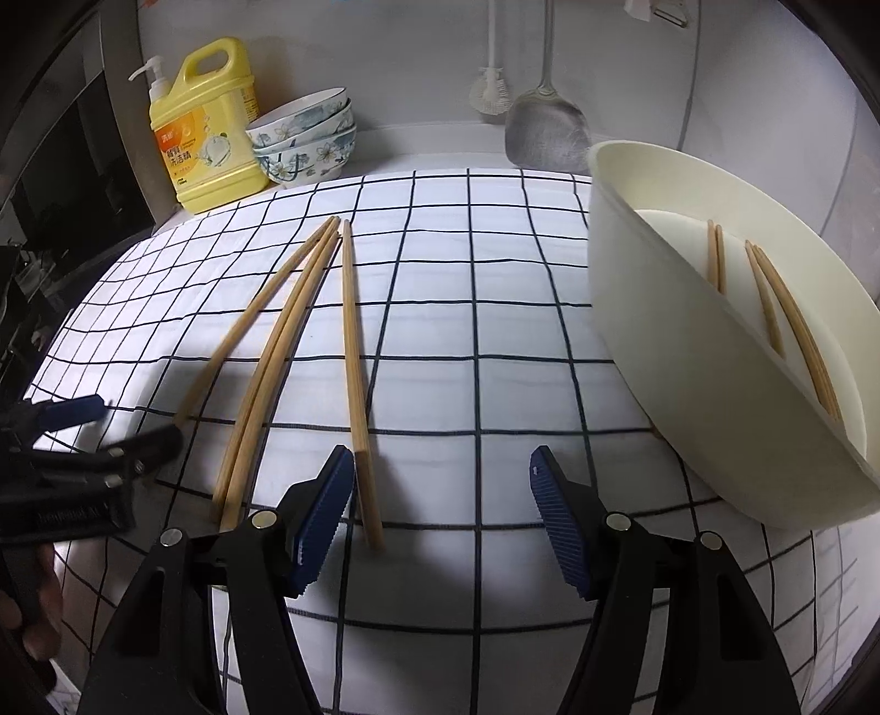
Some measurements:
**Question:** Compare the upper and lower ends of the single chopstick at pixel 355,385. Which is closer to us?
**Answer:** Lower

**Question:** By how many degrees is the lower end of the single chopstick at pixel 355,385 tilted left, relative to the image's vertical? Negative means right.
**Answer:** -5

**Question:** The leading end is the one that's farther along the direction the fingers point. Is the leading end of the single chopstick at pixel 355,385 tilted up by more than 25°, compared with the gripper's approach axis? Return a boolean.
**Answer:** True

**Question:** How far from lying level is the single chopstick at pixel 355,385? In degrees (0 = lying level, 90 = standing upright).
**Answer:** 0°

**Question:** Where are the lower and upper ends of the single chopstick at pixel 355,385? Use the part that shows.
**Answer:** 377,551 and 348,219

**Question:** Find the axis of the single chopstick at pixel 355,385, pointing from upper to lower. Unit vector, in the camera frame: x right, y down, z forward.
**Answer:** [0.22, 0.76, -0.62]

